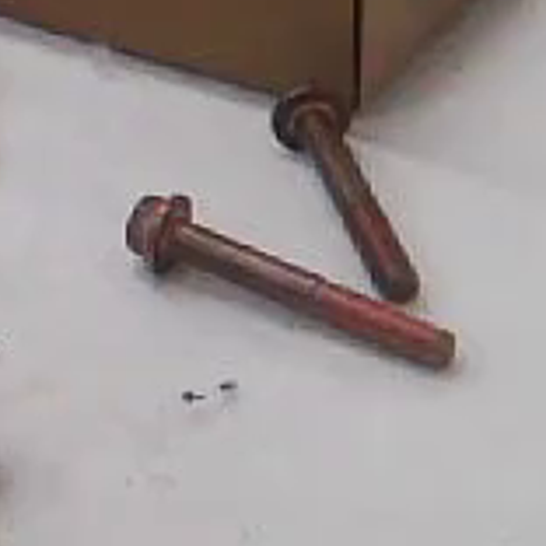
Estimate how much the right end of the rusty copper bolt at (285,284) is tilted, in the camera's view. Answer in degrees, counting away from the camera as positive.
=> -19
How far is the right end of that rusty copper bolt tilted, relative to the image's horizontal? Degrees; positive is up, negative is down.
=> -23
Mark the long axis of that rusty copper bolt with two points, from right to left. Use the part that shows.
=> (454,355) and (130,218)
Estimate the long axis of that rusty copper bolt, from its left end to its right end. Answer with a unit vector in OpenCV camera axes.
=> x=0.87, y=0.35, z=-0.34
